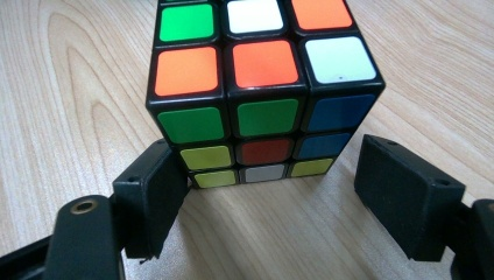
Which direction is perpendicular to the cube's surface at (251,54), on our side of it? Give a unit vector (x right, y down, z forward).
(-0.03, -0.42, -0.91)

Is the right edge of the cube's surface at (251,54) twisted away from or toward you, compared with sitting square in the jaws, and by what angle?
2° toward me.

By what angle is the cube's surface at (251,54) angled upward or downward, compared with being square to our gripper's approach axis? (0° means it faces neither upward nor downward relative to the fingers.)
43° upward.

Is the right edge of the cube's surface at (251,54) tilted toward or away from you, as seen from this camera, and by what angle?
1° toward me.

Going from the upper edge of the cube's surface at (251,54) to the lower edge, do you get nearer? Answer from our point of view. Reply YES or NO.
YES

